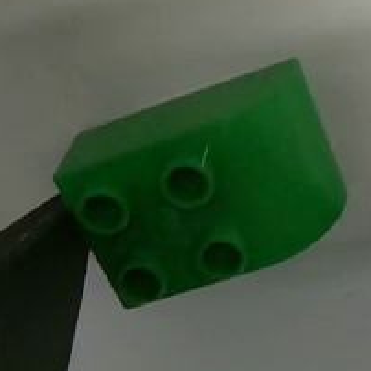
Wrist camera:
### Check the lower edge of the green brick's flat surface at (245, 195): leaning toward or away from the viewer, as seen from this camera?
Away

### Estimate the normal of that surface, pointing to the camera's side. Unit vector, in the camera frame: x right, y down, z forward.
x=-0.15, y=0.46, z=-0.88

